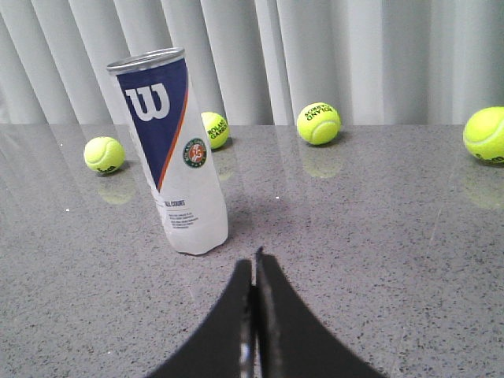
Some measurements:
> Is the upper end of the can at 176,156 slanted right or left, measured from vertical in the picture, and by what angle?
left by 16 degrees
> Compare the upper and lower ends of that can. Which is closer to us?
upper
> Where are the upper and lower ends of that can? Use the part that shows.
147,52 and 203,253
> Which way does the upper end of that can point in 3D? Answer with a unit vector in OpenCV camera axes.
(-0.14, -0.83, -0.54)
